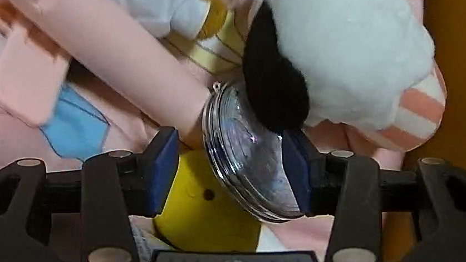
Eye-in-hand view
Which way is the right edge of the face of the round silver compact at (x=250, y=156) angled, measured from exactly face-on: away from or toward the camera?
Away from the camera
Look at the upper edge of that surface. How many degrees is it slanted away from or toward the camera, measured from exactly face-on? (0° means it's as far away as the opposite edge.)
Away from the camera by 4°
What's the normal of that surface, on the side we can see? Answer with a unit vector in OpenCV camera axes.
x=0.42, y=-0.12, z=-0.90
